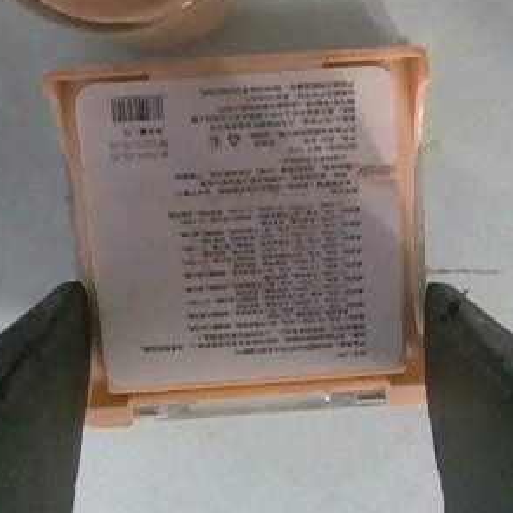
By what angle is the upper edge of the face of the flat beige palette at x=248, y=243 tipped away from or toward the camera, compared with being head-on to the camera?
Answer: 11 degrees toward.
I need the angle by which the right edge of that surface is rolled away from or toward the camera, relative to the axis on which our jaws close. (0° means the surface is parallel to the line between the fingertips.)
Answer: 3 degrees away.
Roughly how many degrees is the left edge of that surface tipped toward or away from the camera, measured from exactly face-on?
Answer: 2 degrees toward.
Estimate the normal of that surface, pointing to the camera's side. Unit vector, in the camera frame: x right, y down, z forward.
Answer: [0.04, 0.20, -0.98]
